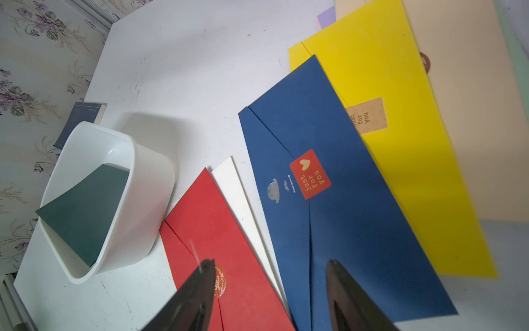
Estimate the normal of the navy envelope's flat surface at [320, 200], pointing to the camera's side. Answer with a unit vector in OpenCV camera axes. x=-0.48, y=-0.23, z=-0.85
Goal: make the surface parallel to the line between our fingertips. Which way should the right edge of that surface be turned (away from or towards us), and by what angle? Turn it away from us by 28 deg
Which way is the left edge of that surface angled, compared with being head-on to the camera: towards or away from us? Away
